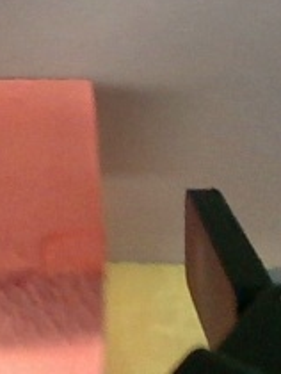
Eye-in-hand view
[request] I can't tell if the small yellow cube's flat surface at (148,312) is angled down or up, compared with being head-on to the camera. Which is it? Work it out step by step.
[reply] Normal (right, down, forward): [0.08, -0.79, -0.61]
Result: up
